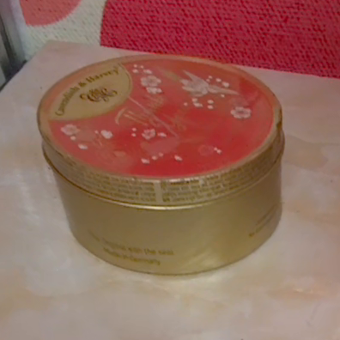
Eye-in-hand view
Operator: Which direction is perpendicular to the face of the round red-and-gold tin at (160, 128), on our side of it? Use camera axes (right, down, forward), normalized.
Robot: (-0.10, -0.86, -0.50)
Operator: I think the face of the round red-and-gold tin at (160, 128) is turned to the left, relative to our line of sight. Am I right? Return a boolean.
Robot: True
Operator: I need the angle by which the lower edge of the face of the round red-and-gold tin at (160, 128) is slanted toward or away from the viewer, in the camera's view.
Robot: Toward the viewer by 63°.
